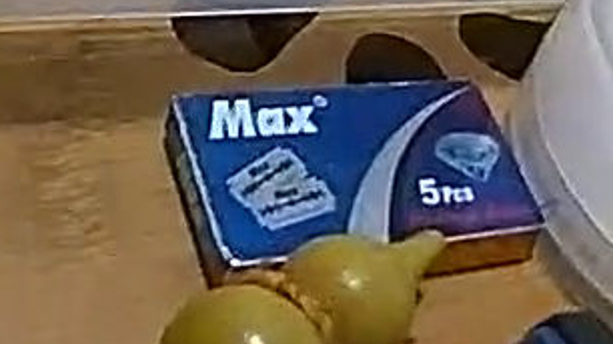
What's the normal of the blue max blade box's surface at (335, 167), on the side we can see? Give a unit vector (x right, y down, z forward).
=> [0.30, -0.61, -0.74]
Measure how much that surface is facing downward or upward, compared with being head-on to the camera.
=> 40° upward.
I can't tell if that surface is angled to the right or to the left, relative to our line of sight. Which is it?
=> To the right.
